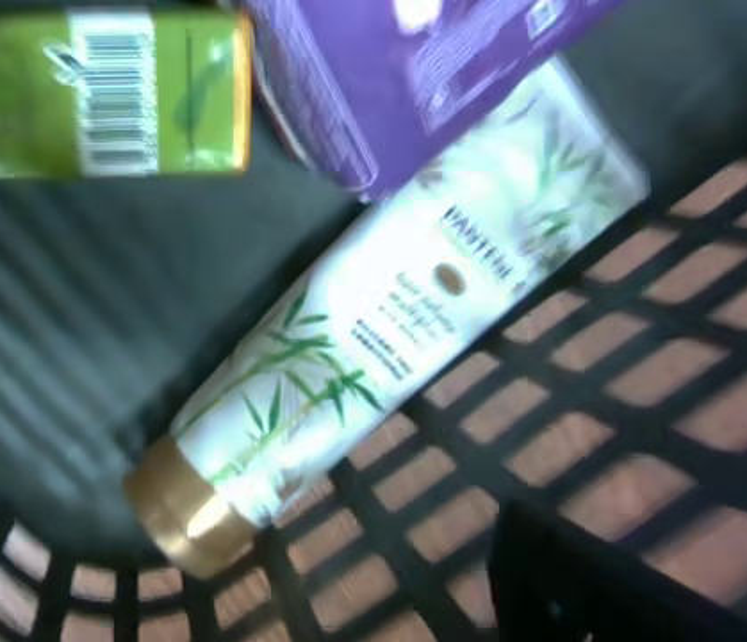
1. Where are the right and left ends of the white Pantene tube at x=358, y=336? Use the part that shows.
x=615, y=104 and x=145, y=528
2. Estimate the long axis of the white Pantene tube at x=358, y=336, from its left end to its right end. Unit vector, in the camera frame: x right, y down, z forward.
[0.69, -0.65, 0.32]
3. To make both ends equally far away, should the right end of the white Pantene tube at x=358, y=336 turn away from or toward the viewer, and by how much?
turn it 21 degrees toward the viewer
